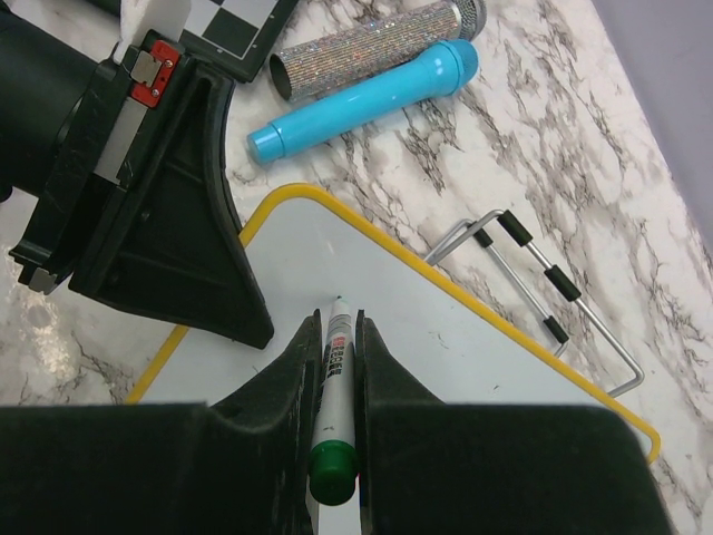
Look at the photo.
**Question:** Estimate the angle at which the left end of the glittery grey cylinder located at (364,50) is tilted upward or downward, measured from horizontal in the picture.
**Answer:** 20° down

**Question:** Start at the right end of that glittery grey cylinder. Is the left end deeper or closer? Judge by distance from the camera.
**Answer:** Closer

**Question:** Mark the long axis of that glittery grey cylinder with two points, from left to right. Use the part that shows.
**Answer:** (274,84) and (460,15)

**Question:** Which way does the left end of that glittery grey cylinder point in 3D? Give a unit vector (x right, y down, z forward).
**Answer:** x=-0.81, y=0.48, z=-0.35

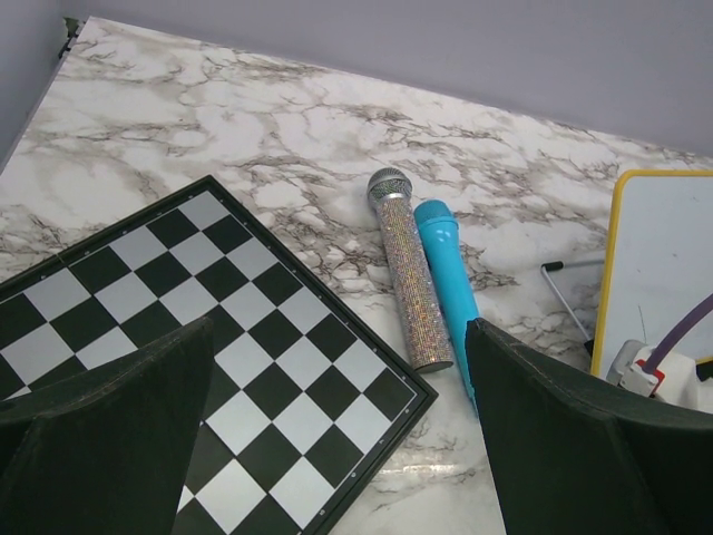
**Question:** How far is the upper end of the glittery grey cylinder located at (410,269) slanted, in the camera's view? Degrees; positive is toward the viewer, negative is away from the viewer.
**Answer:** -27

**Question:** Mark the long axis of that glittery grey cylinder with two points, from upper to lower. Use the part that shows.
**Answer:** (382,169) and (437,370)

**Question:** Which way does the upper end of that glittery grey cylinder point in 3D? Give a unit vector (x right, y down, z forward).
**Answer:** x=-0.19, y=-0.87, z=0.45

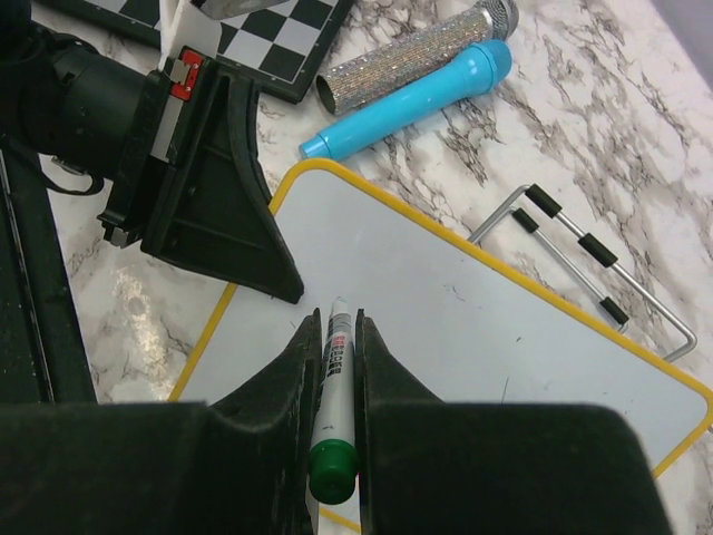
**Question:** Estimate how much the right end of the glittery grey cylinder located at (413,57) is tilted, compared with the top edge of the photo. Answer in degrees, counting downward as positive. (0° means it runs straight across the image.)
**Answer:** -26

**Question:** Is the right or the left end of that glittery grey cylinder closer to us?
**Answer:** Left

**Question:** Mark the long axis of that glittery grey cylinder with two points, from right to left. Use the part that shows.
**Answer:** (516,7) and (321,101)

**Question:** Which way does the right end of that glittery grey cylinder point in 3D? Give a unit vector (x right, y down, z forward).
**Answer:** x=0.84, y=-0.50, z=0.21

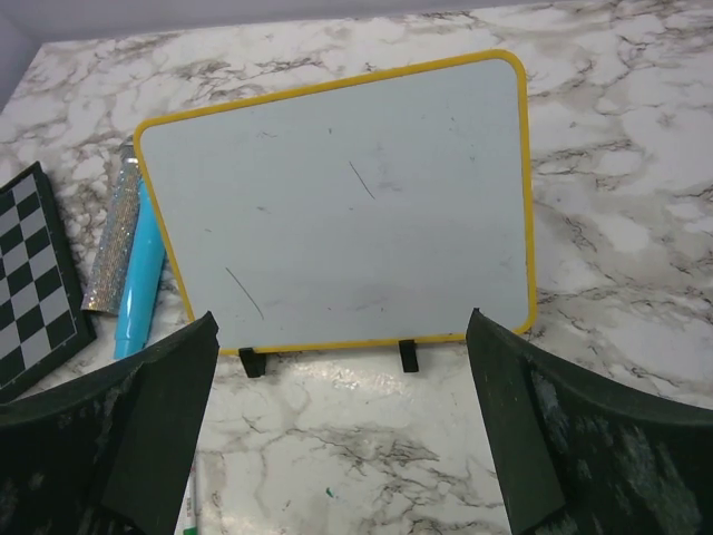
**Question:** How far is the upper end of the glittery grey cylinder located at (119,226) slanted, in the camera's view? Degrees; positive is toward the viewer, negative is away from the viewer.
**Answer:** -22

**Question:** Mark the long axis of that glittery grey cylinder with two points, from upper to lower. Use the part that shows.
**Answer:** (137,139) and (101,313)

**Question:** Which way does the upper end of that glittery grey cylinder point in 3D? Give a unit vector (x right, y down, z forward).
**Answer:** x=0.01, y=-0.95, z=0.33

